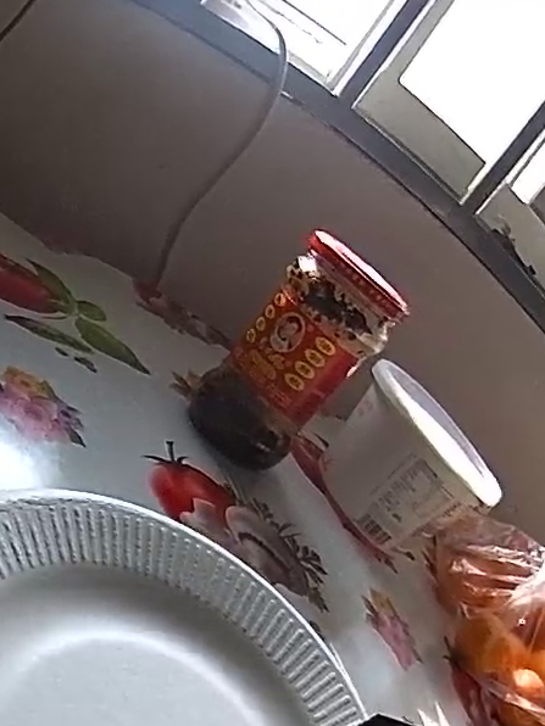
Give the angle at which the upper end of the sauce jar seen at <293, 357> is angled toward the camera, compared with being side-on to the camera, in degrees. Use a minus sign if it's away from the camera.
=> 12
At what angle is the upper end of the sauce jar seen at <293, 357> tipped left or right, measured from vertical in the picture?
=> right by 38 deg
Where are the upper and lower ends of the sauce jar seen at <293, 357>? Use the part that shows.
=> <366, 263> and <218, 452>
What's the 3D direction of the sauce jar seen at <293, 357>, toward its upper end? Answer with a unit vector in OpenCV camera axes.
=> [0.61, -0.76, -0.23]
